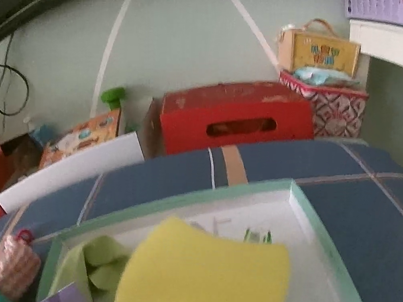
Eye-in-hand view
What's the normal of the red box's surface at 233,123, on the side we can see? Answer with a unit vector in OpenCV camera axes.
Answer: (0.05, 0.07, -1.00)
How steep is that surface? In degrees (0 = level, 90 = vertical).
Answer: 69°
